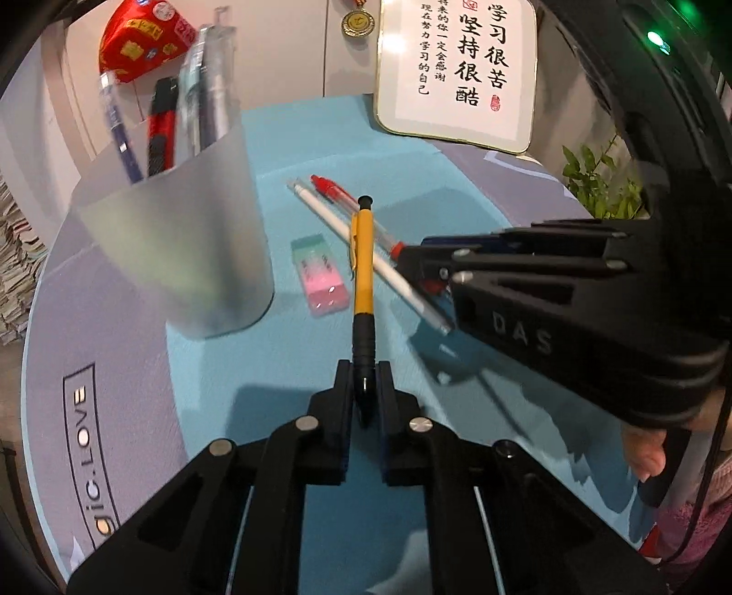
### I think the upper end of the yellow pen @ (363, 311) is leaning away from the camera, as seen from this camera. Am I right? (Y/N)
Y

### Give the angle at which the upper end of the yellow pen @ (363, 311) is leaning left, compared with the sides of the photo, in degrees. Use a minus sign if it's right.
1

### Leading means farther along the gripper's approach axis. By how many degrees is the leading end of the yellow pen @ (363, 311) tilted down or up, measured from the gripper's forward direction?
46 degrees up

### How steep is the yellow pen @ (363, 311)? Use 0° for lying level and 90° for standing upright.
2 degrees

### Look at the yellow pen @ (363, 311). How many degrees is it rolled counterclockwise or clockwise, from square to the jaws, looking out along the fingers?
2 degrees counterclockwise

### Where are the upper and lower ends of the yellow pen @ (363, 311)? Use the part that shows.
(361, 196) and (365, 425)

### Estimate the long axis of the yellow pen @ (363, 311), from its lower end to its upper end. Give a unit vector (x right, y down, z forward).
x=-0.02, y=-0.87, z=0.49

